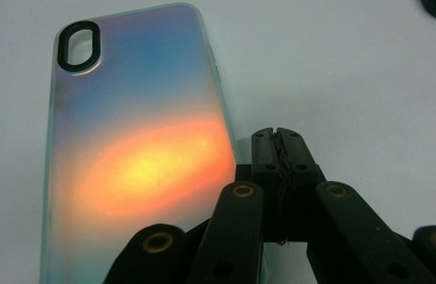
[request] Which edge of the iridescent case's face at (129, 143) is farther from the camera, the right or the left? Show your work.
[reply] Normal (right, down, forward): (-0.09, -0.37, -0.92)
Result: Left
